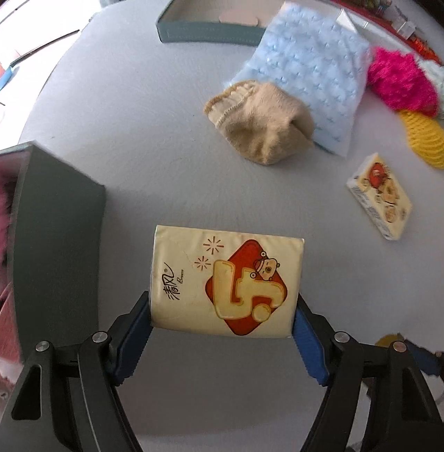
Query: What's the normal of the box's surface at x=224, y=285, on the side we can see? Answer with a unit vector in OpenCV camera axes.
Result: x=-0.03, y=-0.12, z=-0.99
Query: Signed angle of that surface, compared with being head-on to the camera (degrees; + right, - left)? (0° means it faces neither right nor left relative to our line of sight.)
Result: -1
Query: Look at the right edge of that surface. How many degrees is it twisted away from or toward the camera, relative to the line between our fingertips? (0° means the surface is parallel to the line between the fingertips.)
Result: toward by 3 degrees
